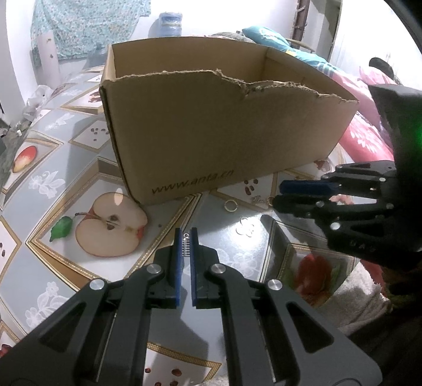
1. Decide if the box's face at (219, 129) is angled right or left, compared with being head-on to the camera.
Right.
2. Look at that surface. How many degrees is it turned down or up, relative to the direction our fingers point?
40° down.
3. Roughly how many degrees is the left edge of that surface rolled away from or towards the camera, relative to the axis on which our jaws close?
18° towards.
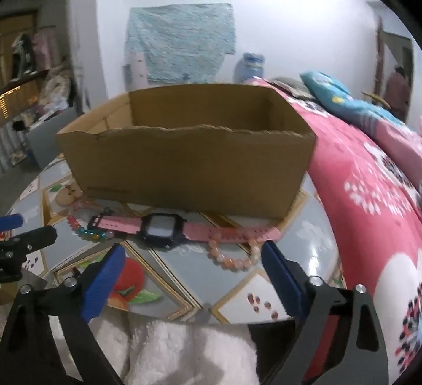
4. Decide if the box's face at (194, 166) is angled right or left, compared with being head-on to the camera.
Left.
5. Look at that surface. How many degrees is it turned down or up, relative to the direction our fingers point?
32° down.
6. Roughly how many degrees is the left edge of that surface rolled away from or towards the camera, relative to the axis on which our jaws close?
12° away.
